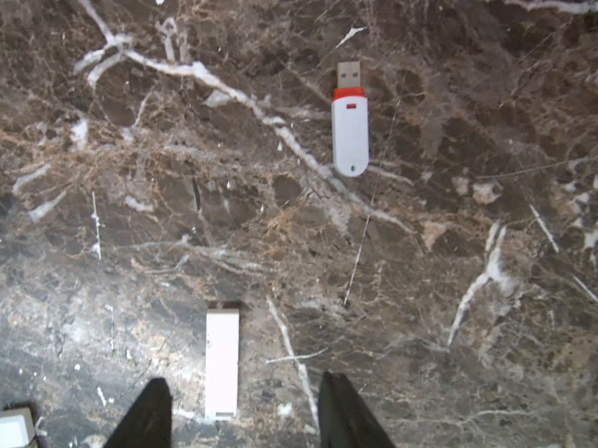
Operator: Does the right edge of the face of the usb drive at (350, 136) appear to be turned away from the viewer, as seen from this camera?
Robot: Yes.
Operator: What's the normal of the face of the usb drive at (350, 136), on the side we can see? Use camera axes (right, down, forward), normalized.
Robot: [0.15, 0.15, -0.98]
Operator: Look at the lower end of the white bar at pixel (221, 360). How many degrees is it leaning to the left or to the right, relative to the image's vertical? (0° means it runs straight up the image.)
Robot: 1° left.
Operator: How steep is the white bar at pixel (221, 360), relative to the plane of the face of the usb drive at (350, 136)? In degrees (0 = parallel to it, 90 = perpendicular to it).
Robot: 2°.
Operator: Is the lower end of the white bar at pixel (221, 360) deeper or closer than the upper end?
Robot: Deeper.
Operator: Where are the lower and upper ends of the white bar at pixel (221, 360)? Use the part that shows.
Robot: (220, 419) and (223, 308)
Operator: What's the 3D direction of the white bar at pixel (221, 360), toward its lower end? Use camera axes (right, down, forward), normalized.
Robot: [-0.04, 0.99, 0.12]
